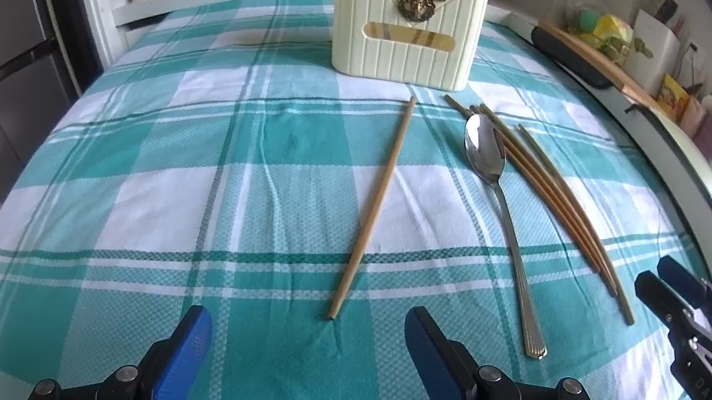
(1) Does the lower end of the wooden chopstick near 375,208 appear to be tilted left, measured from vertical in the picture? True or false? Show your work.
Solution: Ends: lower 330,319; upper 413,96
Result: True.
